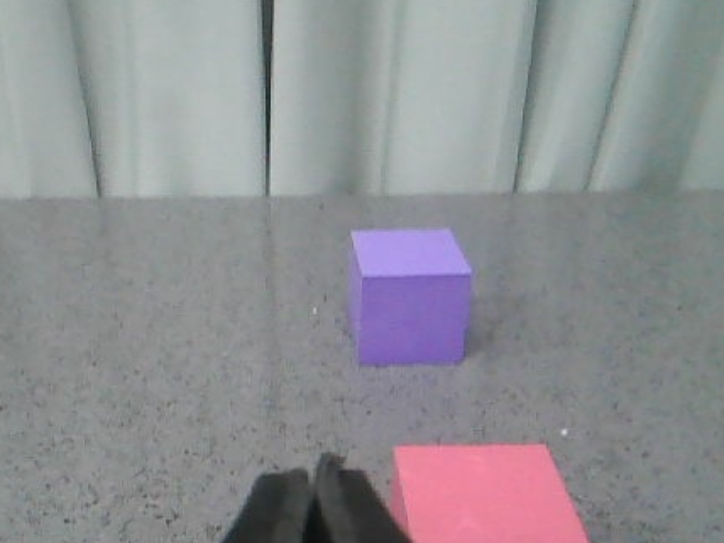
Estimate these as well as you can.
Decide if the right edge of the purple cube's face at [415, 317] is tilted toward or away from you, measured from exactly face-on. Away
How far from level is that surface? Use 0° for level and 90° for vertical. 88°
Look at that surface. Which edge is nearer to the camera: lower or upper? Upper
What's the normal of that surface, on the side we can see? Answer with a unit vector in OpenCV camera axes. x=0.12, y=0.49, z=-0.86
